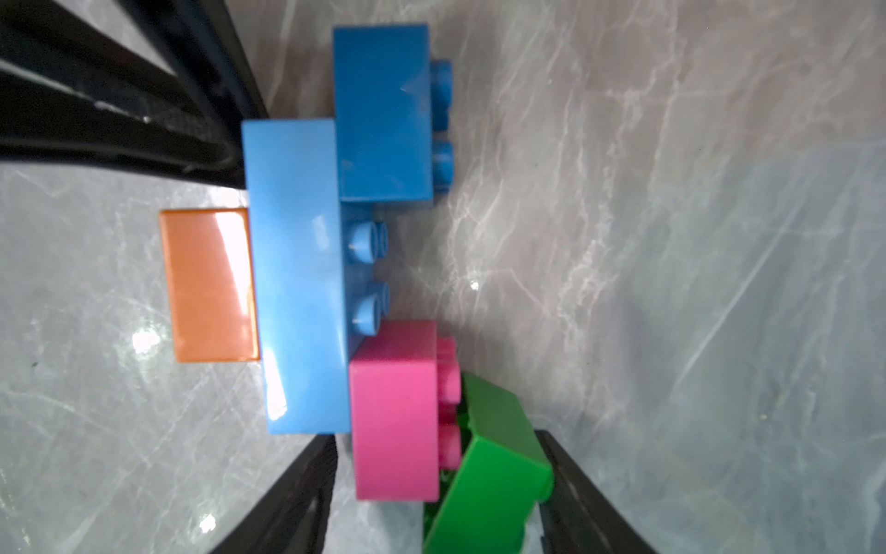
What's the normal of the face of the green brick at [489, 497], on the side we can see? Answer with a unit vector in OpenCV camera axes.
x=0.08, y=0.15, z=-0.99
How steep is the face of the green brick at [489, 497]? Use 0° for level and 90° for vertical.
4 degrees
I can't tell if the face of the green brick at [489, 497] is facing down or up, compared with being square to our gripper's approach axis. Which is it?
up
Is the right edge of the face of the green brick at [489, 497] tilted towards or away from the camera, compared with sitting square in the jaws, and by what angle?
away by 3 degrees
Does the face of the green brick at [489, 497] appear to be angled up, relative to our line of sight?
no
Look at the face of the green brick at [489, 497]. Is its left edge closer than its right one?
yes
